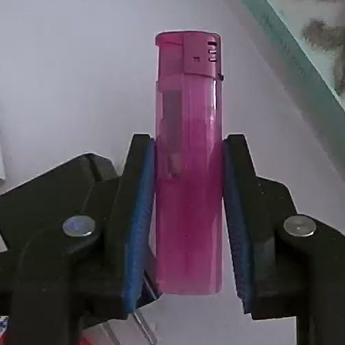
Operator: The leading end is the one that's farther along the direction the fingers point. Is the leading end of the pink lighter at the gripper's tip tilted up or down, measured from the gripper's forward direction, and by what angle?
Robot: 63° up
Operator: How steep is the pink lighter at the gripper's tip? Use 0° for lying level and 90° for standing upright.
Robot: 13°
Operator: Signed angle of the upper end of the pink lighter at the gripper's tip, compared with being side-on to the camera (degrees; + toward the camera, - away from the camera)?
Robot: 6
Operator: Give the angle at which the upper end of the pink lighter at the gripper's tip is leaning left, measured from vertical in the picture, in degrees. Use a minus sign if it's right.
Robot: -1
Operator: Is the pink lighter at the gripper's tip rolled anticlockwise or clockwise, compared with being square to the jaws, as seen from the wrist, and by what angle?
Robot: 1° clockwise
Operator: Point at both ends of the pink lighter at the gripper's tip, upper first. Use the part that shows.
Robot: (x=191, y=30) and (x=186, y=295)
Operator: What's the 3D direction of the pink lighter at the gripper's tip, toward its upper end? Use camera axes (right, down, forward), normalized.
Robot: (0.02, -0.99, -0.11)
